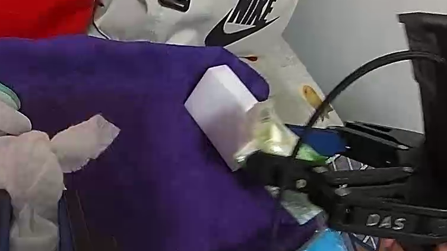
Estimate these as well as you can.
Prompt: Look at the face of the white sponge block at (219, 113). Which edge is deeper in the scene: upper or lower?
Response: Lower.

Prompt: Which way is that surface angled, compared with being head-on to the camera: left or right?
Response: Left.

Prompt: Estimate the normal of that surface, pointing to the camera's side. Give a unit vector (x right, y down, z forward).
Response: x=-0.53, y=0.20, z=-0.83

